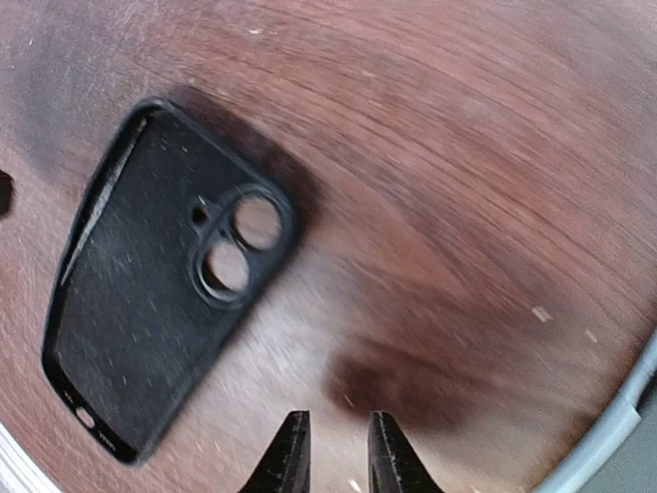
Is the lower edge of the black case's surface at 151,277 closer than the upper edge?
No
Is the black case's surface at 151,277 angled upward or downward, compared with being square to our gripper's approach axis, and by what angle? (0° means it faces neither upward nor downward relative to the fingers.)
Up by 19 degrees
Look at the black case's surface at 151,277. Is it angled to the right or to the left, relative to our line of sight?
Left
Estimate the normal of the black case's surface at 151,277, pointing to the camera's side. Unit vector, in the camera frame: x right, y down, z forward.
[-0.20, 0.09, -0.98]
